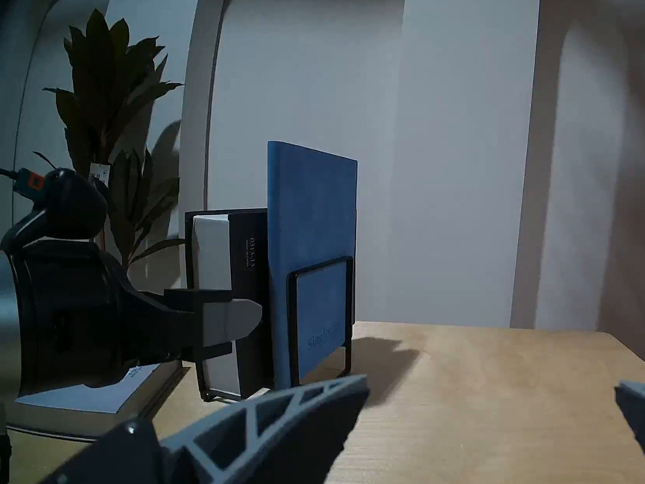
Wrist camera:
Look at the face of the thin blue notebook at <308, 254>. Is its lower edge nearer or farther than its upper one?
Farther
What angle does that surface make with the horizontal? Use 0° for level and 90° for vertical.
90°
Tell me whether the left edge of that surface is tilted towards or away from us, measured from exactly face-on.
Towards
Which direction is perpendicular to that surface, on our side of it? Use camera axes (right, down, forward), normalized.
(0.89, 0.07, -0.46)
